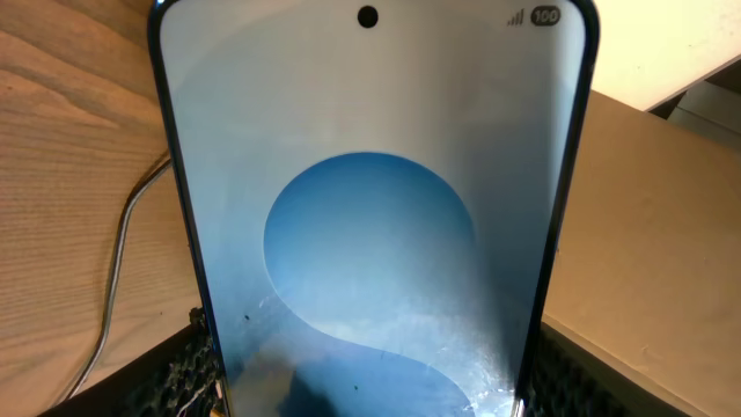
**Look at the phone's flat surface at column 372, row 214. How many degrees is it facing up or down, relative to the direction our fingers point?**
4° up

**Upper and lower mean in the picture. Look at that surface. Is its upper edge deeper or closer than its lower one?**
closer

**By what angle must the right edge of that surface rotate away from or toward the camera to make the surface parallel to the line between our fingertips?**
turn it 3° away from the camera

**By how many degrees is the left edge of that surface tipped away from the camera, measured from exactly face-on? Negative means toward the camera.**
3

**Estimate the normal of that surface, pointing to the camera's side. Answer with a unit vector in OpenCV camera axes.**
(-0.06, 0.38, -0.93)

